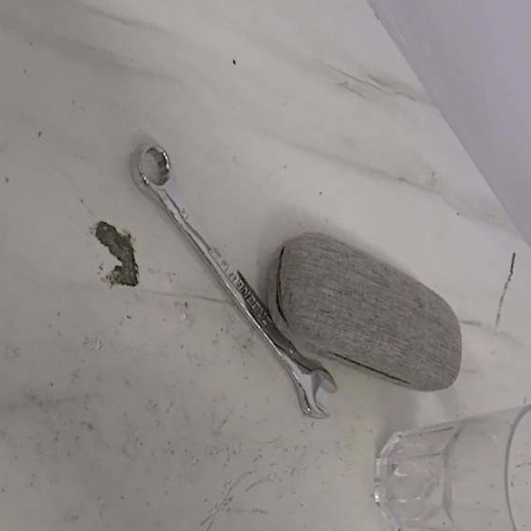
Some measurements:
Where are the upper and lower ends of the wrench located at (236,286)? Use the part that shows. (133,155) and (333,411)
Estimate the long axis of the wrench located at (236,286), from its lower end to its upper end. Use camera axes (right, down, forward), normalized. x=-0.60, y=-0.73, z=-0.34
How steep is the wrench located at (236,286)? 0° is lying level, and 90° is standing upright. 0°
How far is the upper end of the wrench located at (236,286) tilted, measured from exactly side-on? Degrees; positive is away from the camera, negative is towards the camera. -20
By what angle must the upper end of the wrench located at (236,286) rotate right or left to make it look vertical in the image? turn it 38° right
